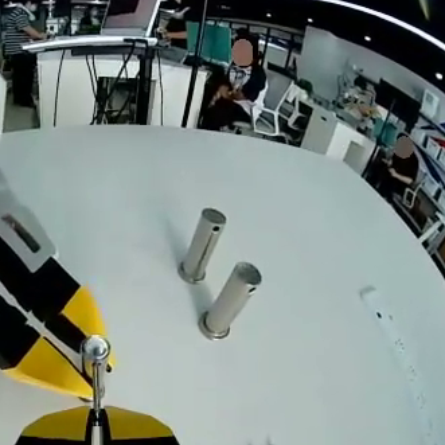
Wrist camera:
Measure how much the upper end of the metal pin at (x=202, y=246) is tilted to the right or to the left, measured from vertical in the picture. to the right by 22 degrees
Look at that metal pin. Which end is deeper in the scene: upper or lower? the lower end
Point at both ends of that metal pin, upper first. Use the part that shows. (x=216, y=210) and (x=186, y=282)
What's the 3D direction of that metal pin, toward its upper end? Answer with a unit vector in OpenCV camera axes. x=0.35, y=-0.78, z=-0.52
